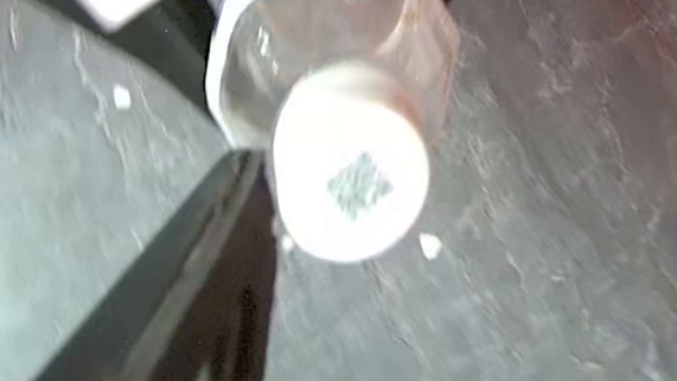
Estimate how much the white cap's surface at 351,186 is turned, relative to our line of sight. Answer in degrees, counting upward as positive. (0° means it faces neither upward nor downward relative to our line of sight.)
-33
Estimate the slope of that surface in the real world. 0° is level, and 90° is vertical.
45 degrees.
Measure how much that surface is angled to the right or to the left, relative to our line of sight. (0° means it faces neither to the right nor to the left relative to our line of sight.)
To the right by 8 degrees.
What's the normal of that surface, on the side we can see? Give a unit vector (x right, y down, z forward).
[0.10, 0.54, -0.84]
